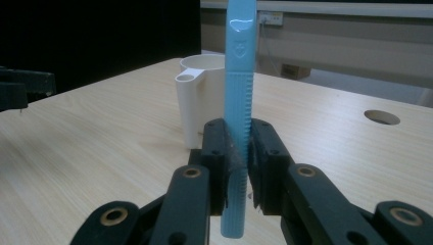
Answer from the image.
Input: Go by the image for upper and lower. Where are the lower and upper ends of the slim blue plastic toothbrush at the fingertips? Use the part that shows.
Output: 237,238 and 240,0
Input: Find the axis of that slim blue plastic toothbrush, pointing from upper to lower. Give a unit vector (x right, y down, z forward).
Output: (0.02, 0.96, 0.27)
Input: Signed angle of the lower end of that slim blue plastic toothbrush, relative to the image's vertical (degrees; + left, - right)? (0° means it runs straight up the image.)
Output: 1
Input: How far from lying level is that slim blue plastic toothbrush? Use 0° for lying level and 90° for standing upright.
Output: 74°
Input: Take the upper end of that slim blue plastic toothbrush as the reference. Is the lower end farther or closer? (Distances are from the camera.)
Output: Farther
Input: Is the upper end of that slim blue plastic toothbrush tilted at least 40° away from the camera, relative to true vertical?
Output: No
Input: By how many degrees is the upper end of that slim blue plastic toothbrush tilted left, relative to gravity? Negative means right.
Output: 2
